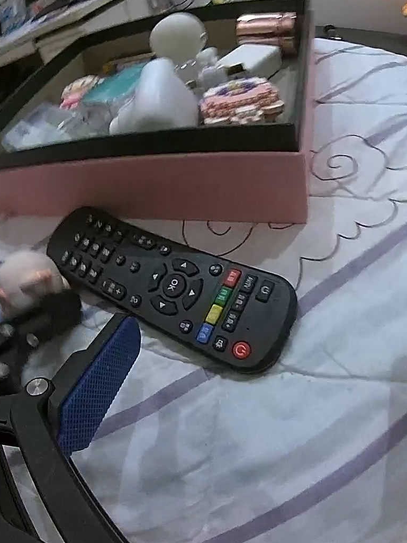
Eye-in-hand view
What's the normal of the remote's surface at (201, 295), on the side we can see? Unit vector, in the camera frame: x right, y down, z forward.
[-0.30, -0.41, -0.86]
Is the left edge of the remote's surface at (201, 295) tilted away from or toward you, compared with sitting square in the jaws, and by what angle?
away from me by 7°
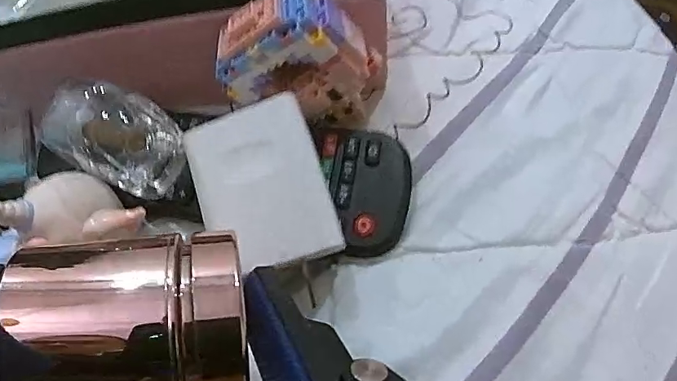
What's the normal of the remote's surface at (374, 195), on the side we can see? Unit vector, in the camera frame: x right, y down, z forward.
[0.03, -0.43, -0.90]
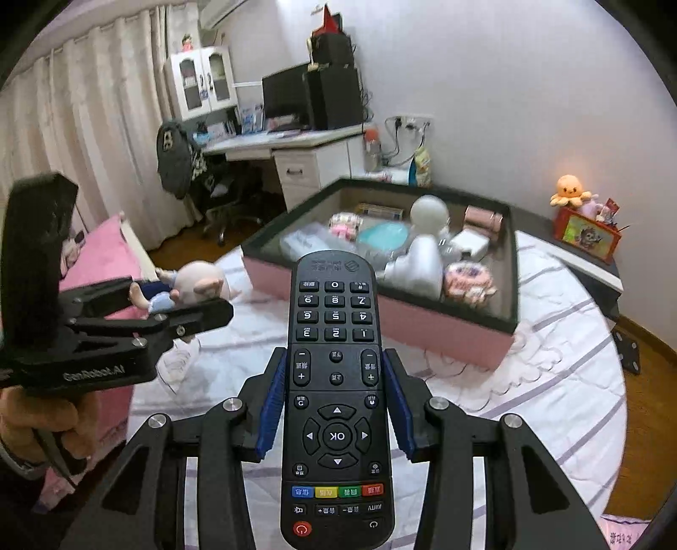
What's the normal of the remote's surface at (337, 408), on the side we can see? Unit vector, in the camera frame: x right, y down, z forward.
[0.05, -0.62, -0.78]
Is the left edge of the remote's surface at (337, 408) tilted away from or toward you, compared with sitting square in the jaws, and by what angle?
toward me by 2°
